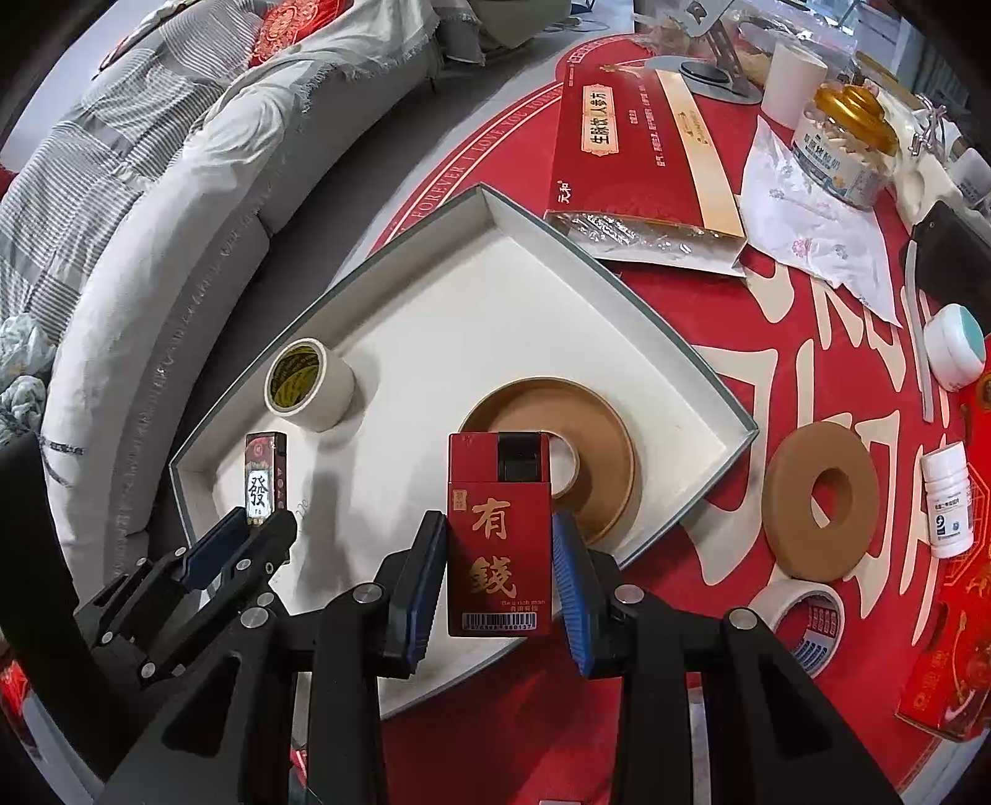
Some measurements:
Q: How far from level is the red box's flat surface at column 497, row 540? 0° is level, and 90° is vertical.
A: 10 degrees
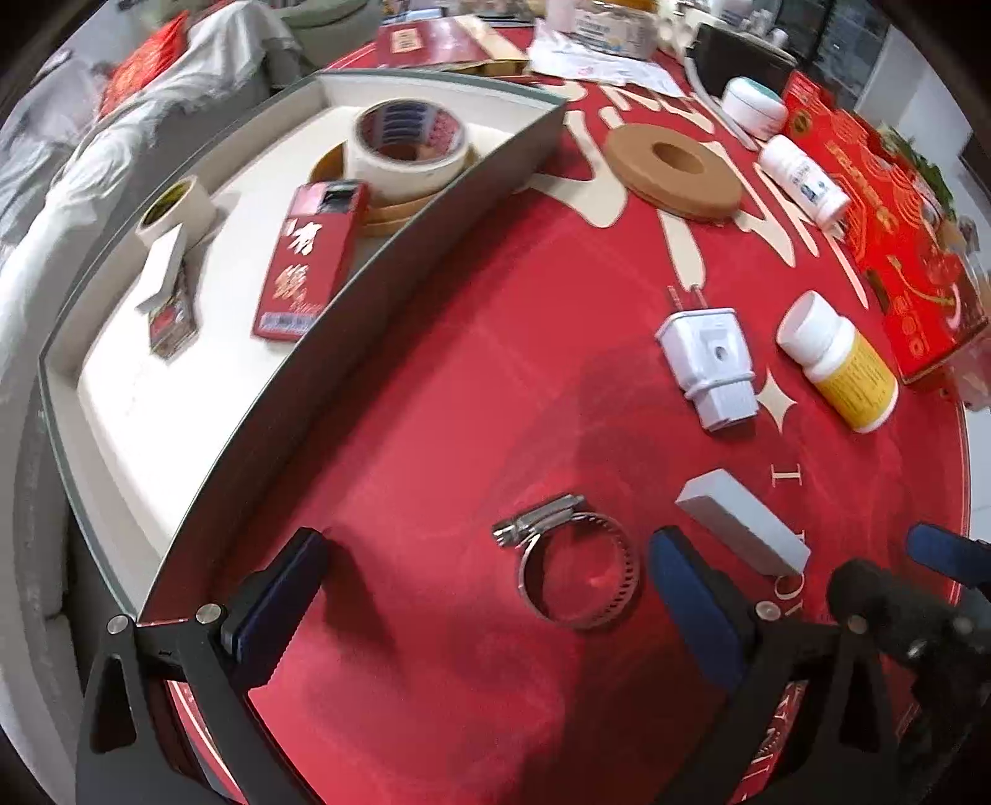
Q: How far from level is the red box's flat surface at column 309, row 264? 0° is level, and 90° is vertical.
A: 16 degrees
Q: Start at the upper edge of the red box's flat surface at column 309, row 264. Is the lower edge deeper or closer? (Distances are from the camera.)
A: Closer
